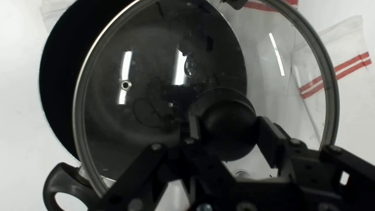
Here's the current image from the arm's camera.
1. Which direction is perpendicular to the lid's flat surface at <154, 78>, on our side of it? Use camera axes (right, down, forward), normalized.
x=0.15, y=0.13, z=-0.98
